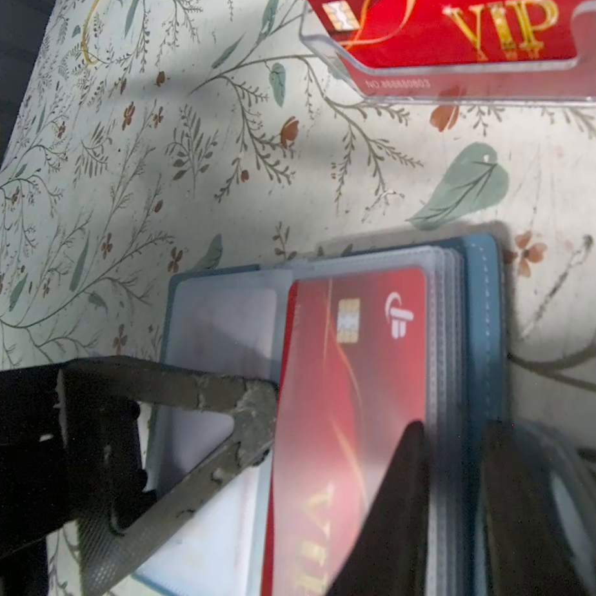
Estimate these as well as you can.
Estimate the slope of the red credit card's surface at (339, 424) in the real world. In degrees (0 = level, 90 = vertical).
1 degree
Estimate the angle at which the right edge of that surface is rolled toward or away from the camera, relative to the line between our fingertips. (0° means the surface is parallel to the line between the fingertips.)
toward by 33 degrees
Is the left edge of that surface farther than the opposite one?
yes
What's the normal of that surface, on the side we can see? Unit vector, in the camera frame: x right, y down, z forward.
x=-0.79, y=-0.10, z=-0.61
